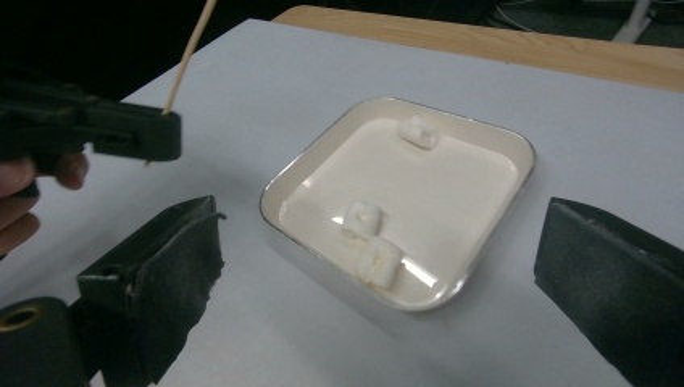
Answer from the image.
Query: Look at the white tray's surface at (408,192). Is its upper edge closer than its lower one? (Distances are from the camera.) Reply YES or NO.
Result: NO
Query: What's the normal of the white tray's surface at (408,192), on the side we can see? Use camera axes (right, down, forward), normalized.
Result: x=-0.22, y=-0.64, z=-0.74
